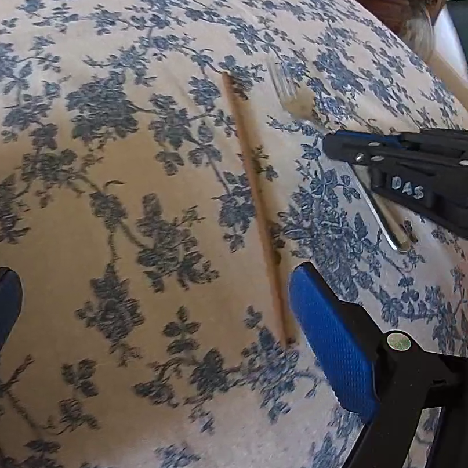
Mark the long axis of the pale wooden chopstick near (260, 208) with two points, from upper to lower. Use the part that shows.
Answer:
(225, 72) and (285, 346)
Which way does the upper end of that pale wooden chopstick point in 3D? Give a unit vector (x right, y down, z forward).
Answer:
x=-0.15, y=-0.90, z=0.41
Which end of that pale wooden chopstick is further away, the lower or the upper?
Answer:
Upper.
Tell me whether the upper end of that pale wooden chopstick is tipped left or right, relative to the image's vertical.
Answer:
Left.
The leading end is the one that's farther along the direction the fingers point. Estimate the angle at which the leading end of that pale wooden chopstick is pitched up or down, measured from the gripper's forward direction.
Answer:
Up by 39 degrees.
